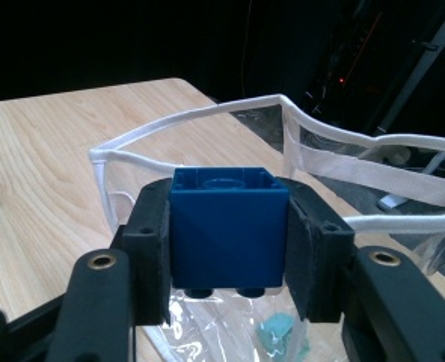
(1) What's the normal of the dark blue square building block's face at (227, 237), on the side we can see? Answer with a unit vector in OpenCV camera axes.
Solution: (0.08, 0.21, -0.98)
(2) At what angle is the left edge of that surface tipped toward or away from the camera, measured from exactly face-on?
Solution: toward by 5°
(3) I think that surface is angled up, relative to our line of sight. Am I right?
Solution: no
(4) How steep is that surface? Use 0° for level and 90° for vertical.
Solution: 62°
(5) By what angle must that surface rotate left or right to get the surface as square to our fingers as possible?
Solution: 0°
